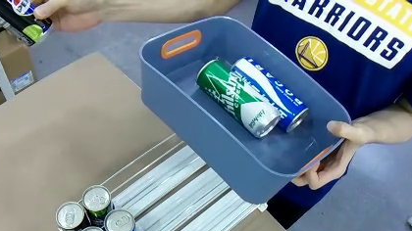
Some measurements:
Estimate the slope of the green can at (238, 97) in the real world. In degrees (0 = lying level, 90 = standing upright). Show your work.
Ends: right (271, 130); left (204, 65)
Axis, left to right (right, down, forward): (0.65, 0.67, -0.34)
Up: (0.12, -0.65, -0.75)
Result: 6°
